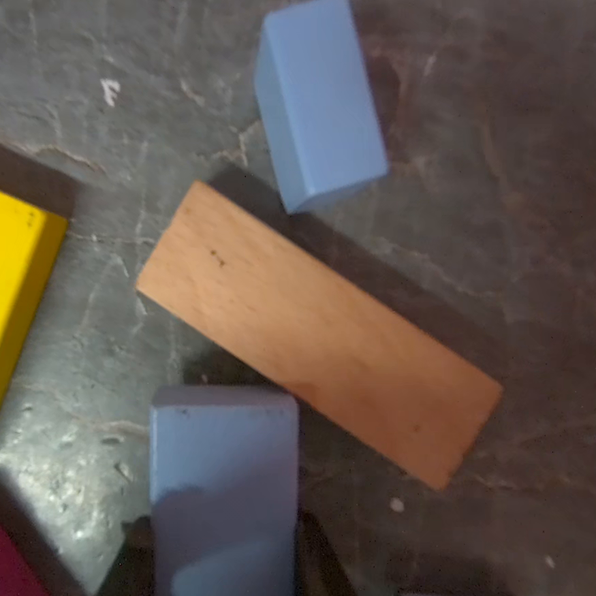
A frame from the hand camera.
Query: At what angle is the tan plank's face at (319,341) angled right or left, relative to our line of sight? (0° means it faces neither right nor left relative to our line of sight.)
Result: right by 12 degrees
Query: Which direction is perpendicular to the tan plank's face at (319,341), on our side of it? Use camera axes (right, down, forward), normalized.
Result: [0.16, 0.06, -0.99]
